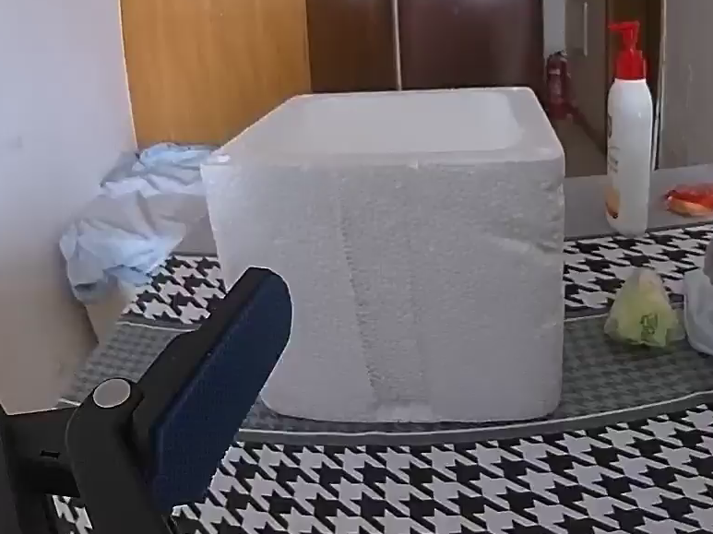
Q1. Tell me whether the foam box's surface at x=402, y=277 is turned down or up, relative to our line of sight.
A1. down

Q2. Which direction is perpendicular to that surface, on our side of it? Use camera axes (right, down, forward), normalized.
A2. x=-0.18, y=0.48, z=-0.86

